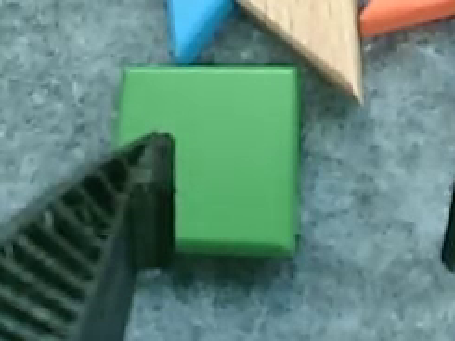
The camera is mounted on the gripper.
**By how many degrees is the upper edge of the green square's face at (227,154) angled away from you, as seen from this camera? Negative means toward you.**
14

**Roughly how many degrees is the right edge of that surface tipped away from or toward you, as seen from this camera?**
Toward by 10°

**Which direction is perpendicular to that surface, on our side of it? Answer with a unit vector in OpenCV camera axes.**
(-0.17, -0.23, -0.96)

